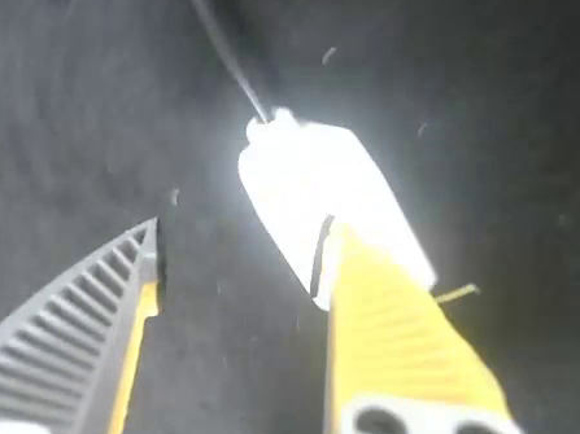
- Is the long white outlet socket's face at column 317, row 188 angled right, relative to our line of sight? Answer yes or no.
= yes
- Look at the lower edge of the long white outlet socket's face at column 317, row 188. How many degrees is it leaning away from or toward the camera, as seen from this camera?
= away by 33°
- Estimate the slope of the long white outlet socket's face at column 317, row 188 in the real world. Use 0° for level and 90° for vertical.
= 0°
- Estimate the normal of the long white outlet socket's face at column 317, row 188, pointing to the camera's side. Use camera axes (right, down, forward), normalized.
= x=0.15, y=0.57, z=-0.81
